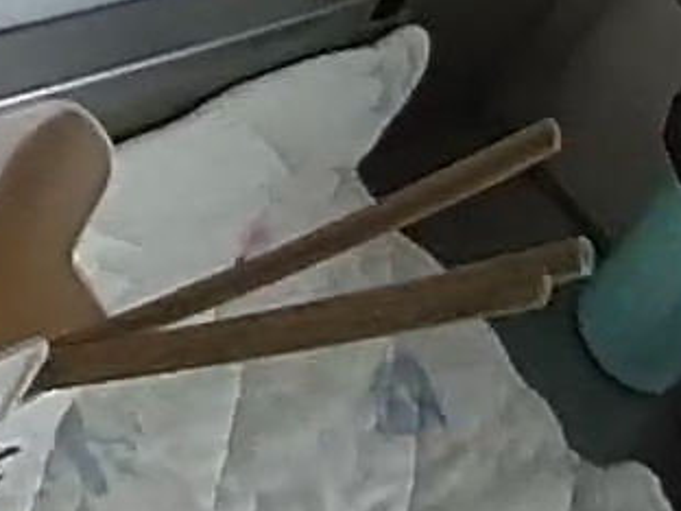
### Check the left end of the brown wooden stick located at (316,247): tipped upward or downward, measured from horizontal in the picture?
Down

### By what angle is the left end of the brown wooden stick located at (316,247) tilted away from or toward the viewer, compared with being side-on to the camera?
22° away

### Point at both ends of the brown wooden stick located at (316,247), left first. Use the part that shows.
(61,347) and (562,132)

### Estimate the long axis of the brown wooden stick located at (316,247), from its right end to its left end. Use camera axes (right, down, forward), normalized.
(-0.88, 0.33, 0.34)

